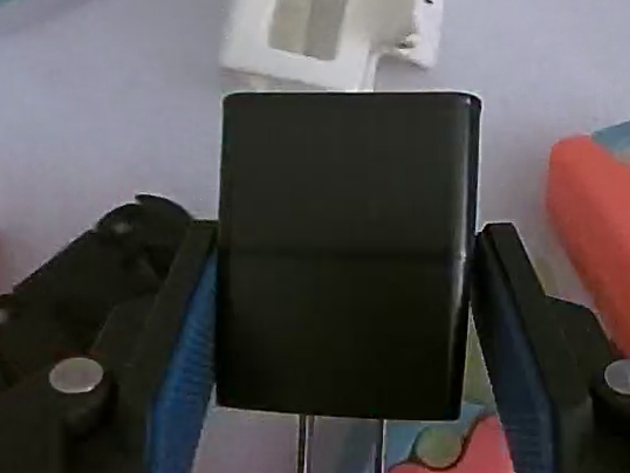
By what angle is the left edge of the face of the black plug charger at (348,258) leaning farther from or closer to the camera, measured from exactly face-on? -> Farther by 9°.
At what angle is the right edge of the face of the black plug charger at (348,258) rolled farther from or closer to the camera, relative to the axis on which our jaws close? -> Closer by 9°.
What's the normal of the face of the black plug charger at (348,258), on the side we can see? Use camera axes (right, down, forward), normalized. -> x=-0.19, y=-0.01, z=-0.98
